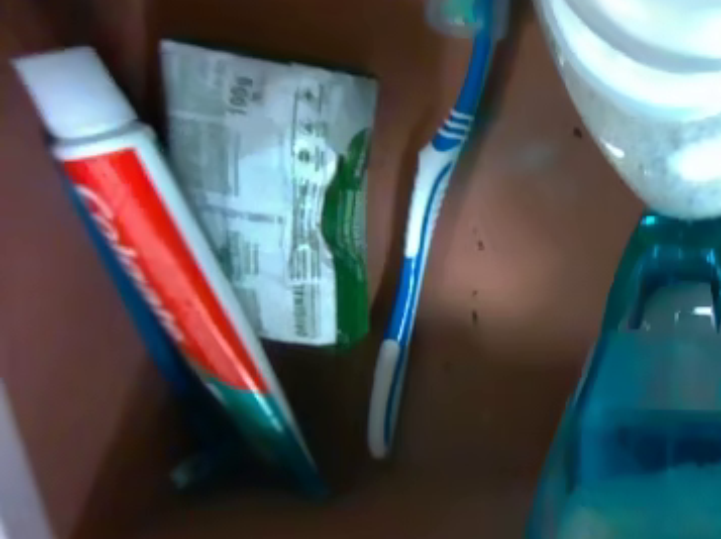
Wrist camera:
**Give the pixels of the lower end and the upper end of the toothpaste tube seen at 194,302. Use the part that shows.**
313,501 and 43,54

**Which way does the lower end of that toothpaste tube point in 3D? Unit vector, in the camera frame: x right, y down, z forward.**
(0.31, 0.86, 0.41)

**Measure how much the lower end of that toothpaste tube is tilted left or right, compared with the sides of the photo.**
Right by 31 deg.

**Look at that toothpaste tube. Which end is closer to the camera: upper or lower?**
Upper.

